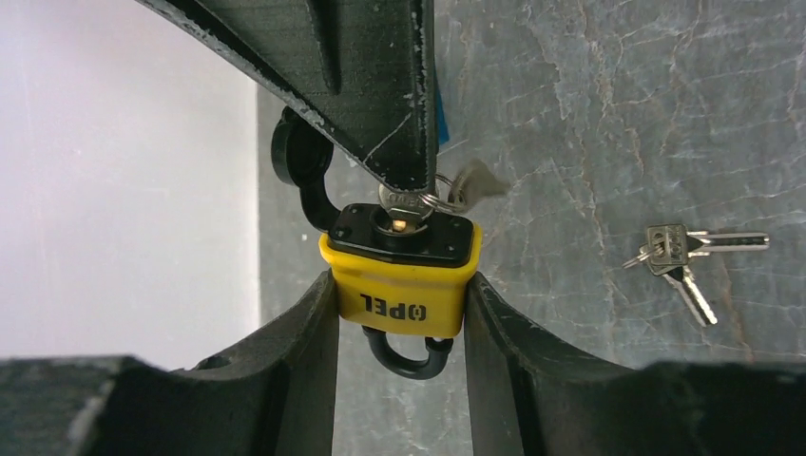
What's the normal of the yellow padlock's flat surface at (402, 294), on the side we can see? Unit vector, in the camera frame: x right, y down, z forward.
[-0.23, 0.63, -0.74]
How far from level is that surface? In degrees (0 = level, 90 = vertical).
47 degrees
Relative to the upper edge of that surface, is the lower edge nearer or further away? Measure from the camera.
further away
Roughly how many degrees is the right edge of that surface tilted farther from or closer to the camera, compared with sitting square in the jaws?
13 degrees closer
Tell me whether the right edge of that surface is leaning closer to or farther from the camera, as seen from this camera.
closer
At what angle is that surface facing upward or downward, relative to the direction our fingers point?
10 degrees up
